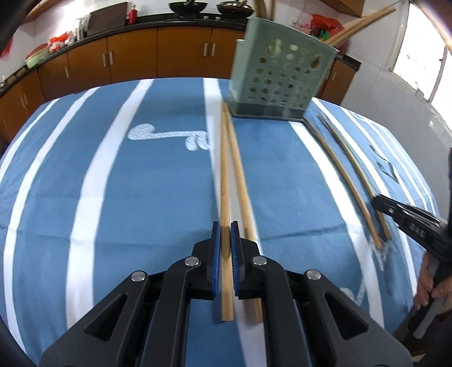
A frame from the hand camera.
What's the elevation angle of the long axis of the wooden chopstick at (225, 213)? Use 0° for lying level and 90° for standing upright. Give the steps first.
Ends: upper (223, 105); lower (227, 320)
Axis, lower to upper (right, down, forward): x=-0.02, y=-0.78, z=0.63
Up: x=0.16, y=-0.60, z=-0.79
Result: 2°
